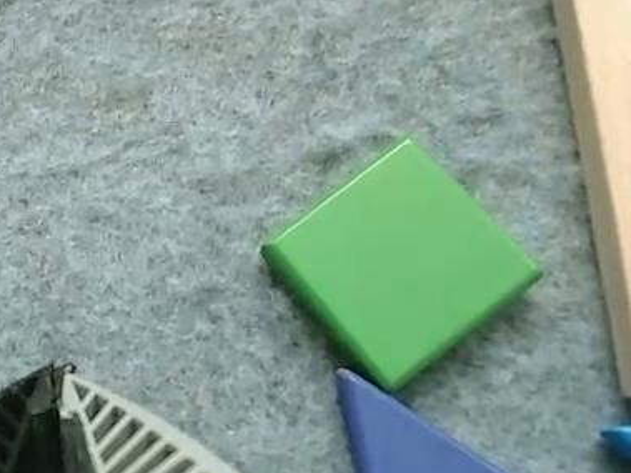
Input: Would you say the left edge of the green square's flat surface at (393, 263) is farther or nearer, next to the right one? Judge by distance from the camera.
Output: Nearer
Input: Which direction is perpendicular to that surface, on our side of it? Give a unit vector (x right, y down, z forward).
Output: x=0.12, y=-0.28, z=-0.95
